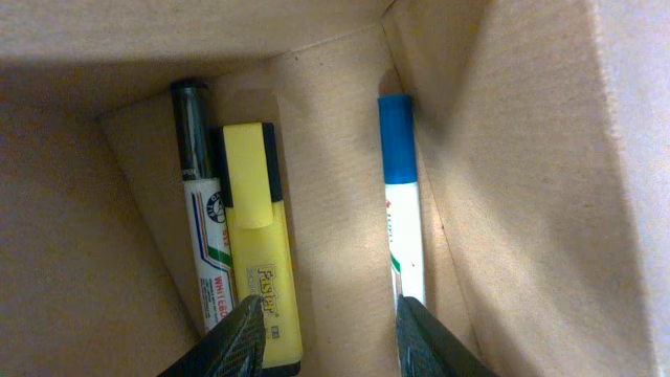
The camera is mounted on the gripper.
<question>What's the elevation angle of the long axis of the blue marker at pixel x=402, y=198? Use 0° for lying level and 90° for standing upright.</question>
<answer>1 degree</answer>
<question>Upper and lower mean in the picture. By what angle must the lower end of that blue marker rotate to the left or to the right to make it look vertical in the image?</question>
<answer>turn it 4 degrees to the left</answer>
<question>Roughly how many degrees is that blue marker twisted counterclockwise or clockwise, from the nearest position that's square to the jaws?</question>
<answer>7 degrees counterclockwise</answer>
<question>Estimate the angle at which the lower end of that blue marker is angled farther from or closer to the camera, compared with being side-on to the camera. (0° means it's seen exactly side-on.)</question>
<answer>14 degrees farther from the camera</answer>
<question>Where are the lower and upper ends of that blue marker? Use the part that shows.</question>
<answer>x=409, y=305 and x=394, y=95</answer>
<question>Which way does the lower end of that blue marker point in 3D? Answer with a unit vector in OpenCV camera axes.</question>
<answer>(0.11, 0.98, 0.18)</answer>
